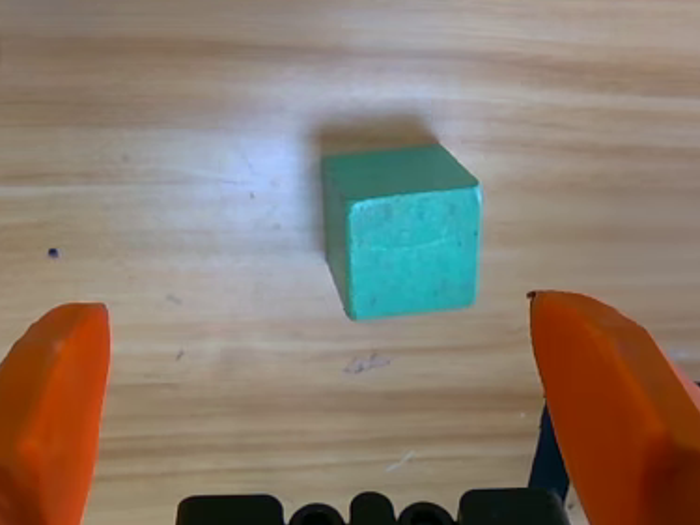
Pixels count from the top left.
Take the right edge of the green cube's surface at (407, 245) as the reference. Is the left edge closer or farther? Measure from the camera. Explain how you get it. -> Normal (right, down, forward): [0.17, 0.42, -0.89]
Result: closer
